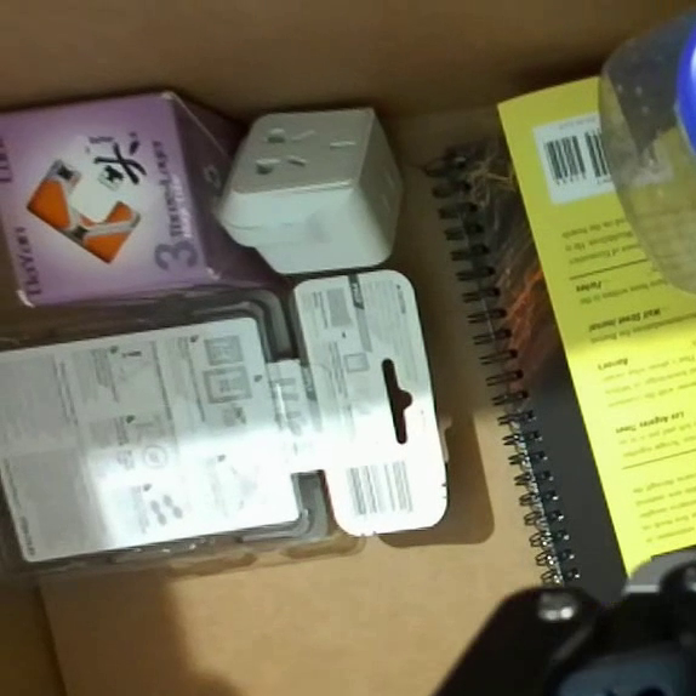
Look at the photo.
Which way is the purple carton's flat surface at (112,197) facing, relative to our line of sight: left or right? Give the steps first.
Normal (right, down, forward): (-0.37, 0.06, -0.93)
Result: left
